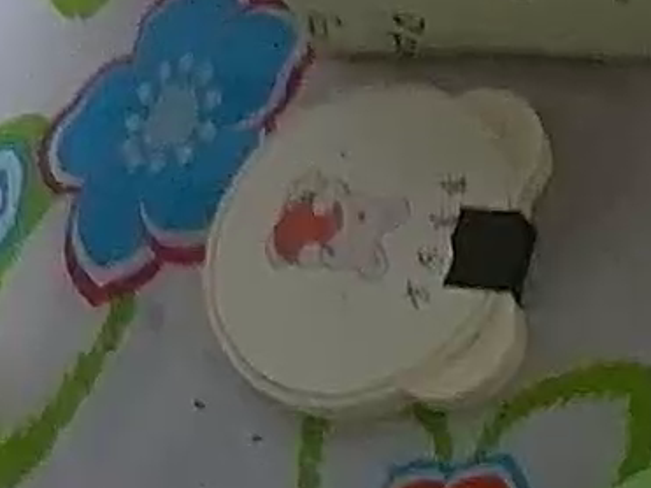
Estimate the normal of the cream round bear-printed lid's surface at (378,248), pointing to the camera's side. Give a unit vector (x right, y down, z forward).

x=-0.44, y=-0.44, z=-0.78

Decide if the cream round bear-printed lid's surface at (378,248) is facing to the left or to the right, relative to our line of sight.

Left

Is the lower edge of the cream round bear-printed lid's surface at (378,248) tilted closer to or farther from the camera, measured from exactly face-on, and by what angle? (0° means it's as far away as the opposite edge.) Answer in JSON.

{"direction": "closer", "degrees": 29}

